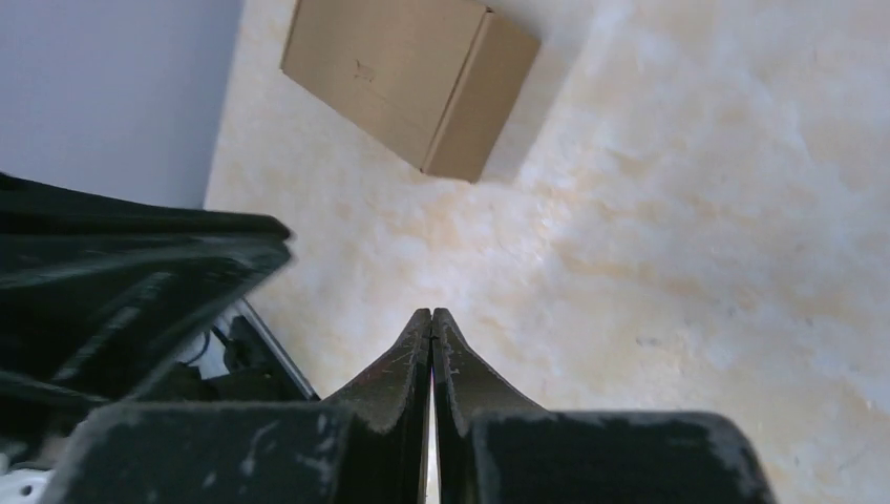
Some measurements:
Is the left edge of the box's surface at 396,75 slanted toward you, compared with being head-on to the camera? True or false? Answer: false
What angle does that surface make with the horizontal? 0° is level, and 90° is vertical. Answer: 2°
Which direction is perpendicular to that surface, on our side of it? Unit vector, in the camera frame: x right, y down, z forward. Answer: (-0.64, 0.06, -0.77)
